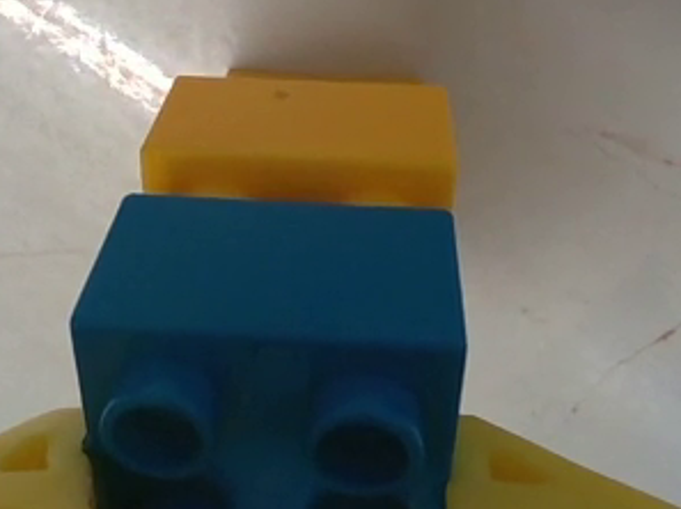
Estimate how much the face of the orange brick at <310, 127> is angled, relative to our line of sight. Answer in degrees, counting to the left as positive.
-8

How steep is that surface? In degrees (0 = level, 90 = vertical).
89°

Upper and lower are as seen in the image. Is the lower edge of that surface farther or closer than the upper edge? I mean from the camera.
closer

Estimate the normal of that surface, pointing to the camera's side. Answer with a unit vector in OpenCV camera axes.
(0.09, -0.80, -0.60)

